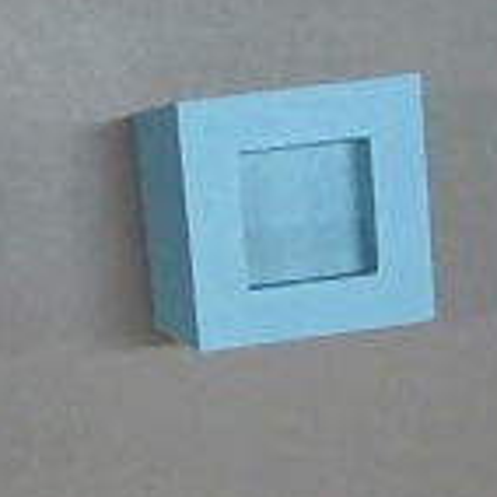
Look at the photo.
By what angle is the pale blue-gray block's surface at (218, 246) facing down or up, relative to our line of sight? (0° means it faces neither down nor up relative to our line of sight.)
down by 1°
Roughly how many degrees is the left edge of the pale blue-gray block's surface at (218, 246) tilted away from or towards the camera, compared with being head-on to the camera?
towards by 16°
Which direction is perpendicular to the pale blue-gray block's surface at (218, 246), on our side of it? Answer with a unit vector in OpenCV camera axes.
[0.29, 0.01, -0.96]
